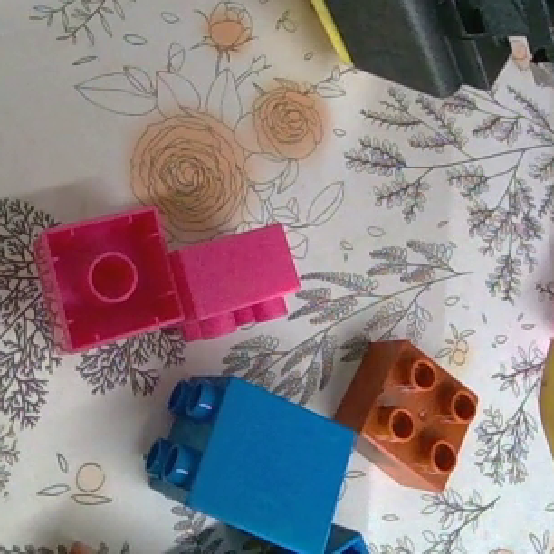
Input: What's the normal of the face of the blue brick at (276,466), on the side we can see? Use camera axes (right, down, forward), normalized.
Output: [0.42, -0.13, -0.90]
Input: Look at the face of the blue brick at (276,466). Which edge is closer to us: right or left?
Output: the left edge
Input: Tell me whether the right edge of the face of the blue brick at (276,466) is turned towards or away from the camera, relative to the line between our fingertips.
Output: away from the camera
